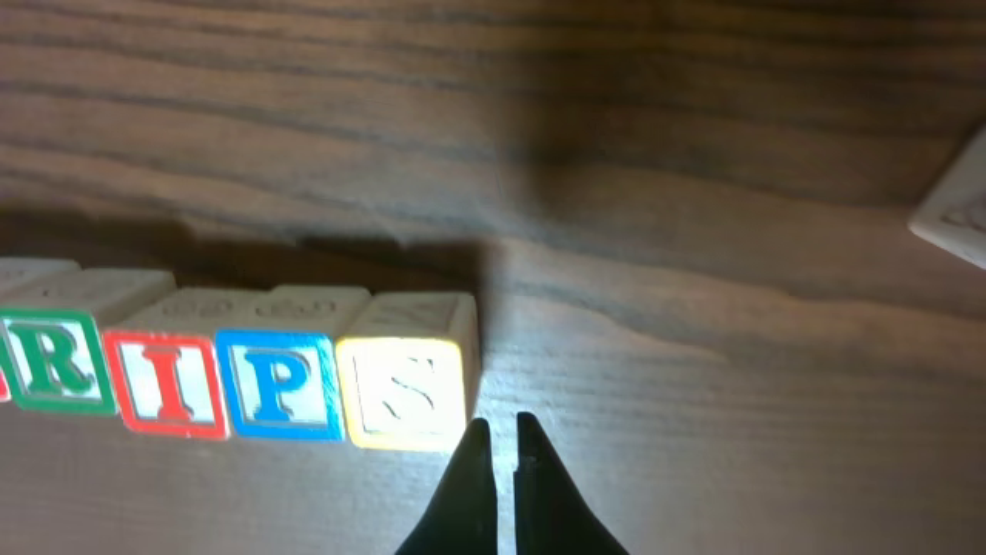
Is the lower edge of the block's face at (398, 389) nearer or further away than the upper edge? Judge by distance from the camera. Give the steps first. Normal (right, down, forward): [-0.01, 0.32, -0.95]
Result: Further away.
